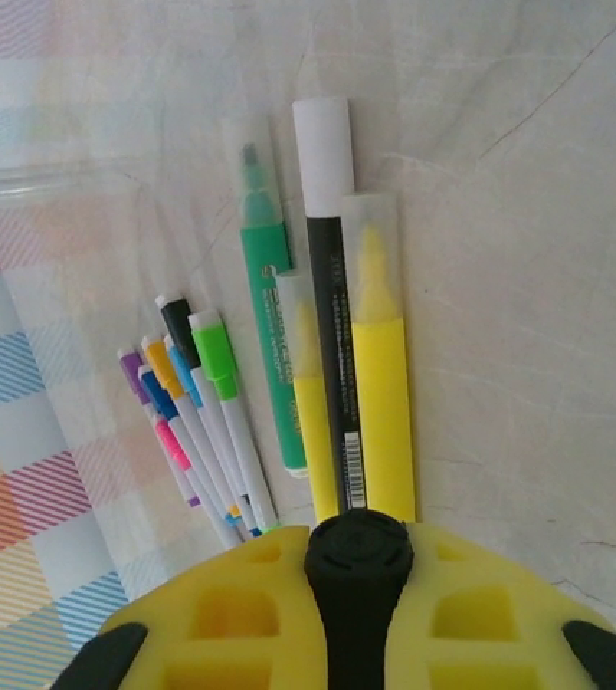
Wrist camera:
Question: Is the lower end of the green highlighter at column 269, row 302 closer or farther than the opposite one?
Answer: farther

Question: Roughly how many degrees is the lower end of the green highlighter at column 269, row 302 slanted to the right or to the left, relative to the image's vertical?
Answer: 7° right

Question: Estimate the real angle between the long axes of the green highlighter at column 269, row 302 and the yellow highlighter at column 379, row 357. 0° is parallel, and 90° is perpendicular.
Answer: 4°

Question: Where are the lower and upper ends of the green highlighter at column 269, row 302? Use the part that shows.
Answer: column 292, row 478 and column 246, row 116

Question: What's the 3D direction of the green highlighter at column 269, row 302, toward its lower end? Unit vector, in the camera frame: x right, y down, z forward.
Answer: [0.11, 0.96, 0.25]

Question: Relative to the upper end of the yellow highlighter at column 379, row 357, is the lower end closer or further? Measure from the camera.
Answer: further

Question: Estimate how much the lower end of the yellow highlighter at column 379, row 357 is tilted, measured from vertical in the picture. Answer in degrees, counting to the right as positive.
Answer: 5

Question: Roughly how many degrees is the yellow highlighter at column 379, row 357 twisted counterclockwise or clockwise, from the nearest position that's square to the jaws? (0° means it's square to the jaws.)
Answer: 5° CCW

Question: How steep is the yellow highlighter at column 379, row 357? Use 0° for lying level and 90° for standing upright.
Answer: 1°

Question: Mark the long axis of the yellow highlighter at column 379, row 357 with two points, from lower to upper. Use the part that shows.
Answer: column 392, row 522 and column 366, row 194

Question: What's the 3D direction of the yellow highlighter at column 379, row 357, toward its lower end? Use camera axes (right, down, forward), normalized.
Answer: [0.11, 0.95, 0.31]

